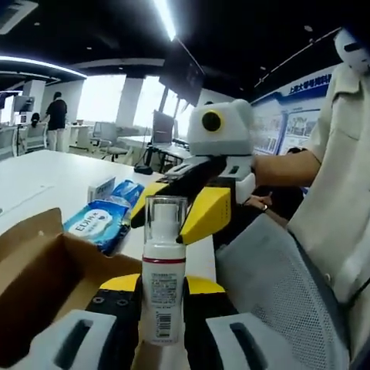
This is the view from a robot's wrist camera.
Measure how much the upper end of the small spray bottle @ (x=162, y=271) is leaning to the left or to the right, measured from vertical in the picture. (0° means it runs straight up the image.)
1 degree right.
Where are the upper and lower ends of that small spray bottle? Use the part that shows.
(x=163, y=196) and (x=161, y=345)
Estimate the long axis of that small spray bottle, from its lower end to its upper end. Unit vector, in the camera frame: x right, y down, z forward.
(-0.03, -0.95, 0.32)
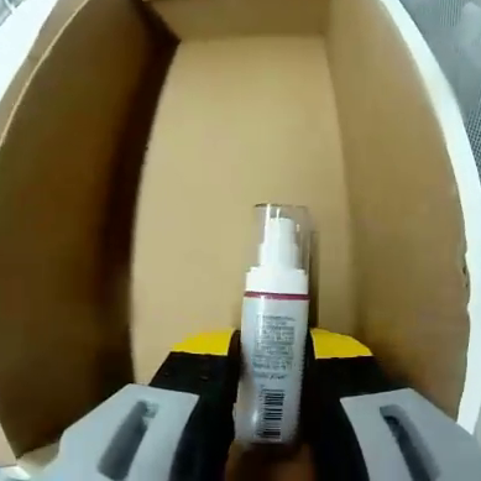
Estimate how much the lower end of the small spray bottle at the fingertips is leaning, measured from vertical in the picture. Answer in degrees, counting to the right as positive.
-4
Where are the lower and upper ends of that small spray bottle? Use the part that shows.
(x=266, y=446) and (x=284, y=205)
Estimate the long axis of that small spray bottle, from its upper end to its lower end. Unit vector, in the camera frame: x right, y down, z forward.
(-0.12, 0.95, -0.30)
